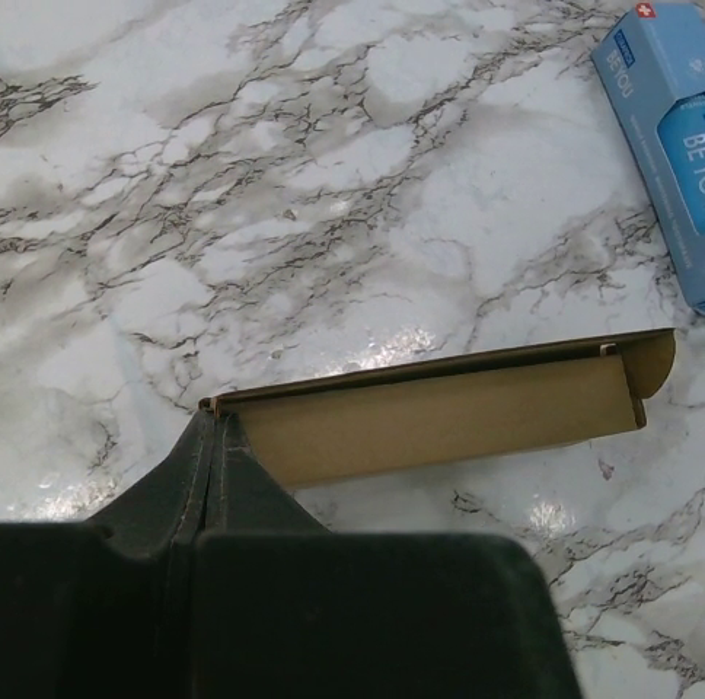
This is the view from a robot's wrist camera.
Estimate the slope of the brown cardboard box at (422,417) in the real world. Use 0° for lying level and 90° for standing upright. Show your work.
Ends: left (208,451); right (684,375)
Axis, right to left (right, down, forward): x=-0.94, y=0.13, z=-0.33
Up: x=0.28, y=-0.30, z=-0.91
Result: 0 degrees

